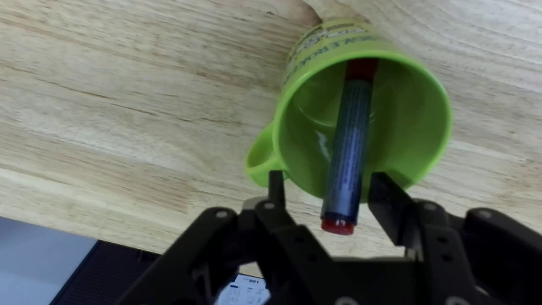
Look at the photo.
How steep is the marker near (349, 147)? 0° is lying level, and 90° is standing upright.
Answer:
54°.
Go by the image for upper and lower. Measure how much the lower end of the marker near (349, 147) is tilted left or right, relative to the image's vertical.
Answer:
Left by 9°.
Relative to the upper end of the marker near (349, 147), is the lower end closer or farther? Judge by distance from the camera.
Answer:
Closer.
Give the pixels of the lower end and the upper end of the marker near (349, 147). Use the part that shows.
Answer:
(335, 233) and (363, 58)
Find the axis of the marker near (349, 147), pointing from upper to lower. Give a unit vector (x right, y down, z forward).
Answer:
[-0.24, 0.88, -0.40]
